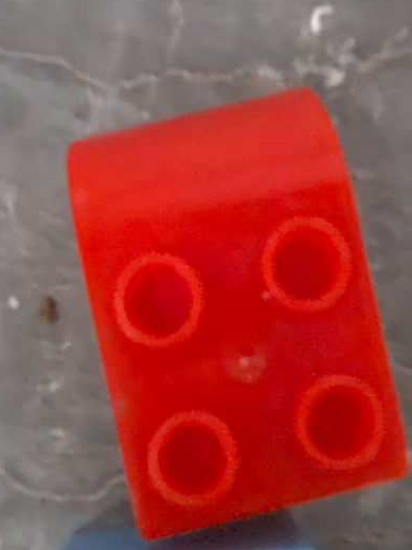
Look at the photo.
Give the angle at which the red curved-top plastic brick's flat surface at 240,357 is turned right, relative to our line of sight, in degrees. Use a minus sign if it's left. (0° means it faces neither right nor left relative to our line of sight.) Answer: 3
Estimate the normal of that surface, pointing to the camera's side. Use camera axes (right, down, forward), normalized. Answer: [0.01, -0.06, -1.00]
